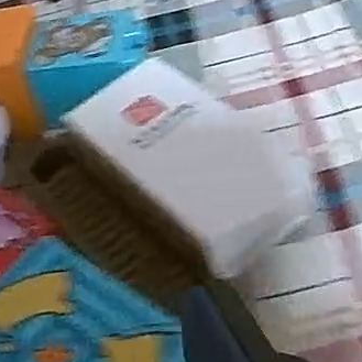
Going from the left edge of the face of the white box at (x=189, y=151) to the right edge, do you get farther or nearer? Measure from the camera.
nearer
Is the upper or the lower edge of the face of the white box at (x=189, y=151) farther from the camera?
upper
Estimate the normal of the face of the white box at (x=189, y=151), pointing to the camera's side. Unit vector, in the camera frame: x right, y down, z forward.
(-0.15, -0.64, -0.76)
